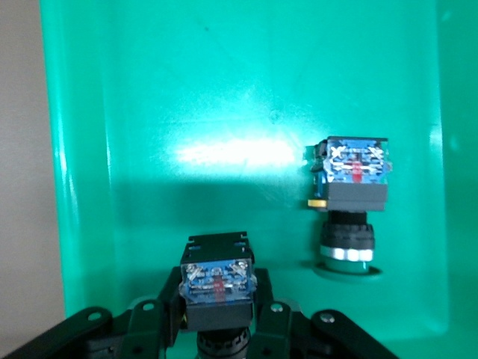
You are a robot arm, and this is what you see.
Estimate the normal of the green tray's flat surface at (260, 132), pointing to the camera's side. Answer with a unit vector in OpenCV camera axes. (0.02, 0.01, -1.00)
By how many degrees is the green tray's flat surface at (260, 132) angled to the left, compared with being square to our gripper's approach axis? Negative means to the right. -1
